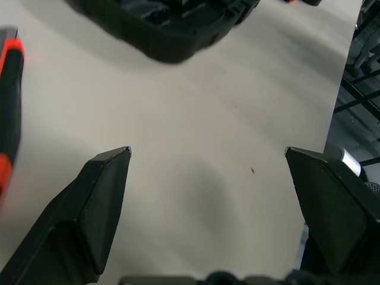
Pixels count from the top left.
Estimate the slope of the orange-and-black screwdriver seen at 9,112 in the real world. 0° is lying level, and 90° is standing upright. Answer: 2 deg
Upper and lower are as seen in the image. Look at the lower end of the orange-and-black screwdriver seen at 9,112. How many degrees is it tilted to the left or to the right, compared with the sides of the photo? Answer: left by 3 deg
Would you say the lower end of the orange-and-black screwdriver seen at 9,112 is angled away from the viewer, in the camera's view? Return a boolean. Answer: false
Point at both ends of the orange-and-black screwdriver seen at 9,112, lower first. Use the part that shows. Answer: 6,193 and 13,27
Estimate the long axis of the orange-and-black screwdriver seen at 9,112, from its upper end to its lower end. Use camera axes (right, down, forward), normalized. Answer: (0.29, 0.85, -0.43)
